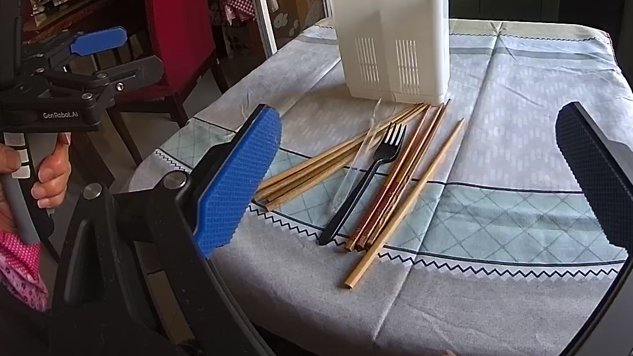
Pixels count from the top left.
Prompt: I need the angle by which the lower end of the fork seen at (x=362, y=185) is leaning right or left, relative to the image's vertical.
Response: 35° left

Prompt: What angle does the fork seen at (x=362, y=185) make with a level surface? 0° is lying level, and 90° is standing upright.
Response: 1°

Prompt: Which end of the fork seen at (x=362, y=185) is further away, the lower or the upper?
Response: the upper end

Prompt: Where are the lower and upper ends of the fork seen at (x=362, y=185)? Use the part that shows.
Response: (x=319, y=244) and (x=403, y=124)

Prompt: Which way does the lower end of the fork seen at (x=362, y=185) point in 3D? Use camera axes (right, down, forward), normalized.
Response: x=-0.57, y=0.70, z=-0.43

